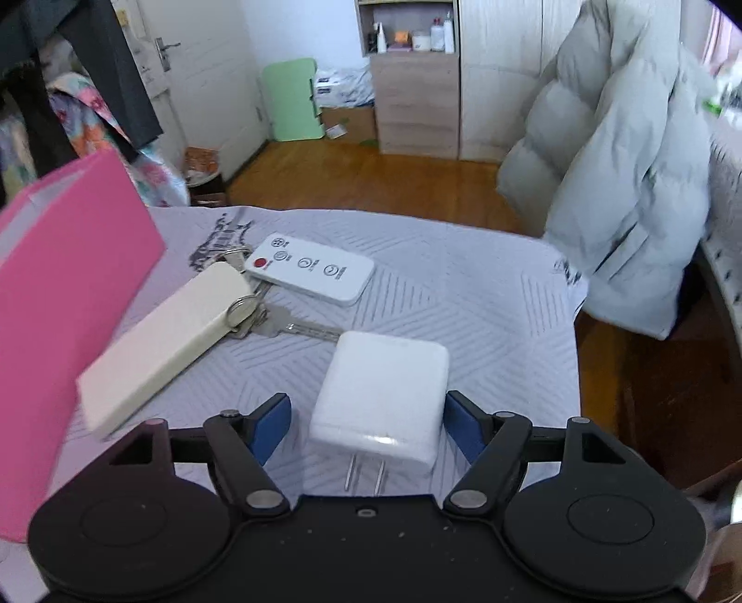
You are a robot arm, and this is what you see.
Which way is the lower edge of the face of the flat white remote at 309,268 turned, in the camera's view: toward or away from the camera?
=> Toward the camera
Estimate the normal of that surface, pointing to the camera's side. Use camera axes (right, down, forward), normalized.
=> x=-0.03, y=-0.62, z=-0.78
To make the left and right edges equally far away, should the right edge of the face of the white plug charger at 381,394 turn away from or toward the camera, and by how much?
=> Turn it away from the camera by 4 degrees
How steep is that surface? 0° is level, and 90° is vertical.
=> 4 degrees
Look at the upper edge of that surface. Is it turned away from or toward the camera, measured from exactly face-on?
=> Away from the camera
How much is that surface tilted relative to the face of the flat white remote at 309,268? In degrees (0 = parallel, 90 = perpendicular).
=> 7 degrees
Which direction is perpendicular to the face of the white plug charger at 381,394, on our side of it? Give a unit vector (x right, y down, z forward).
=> x=-0.09, y=-0.71, z=-0.70
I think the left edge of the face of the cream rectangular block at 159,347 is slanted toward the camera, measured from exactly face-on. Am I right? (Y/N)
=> N
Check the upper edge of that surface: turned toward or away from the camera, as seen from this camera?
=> Away from the camera
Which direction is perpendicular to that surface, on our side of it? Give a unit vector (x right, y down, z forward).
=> x=-0.08, y=-0.63, z=-0.77
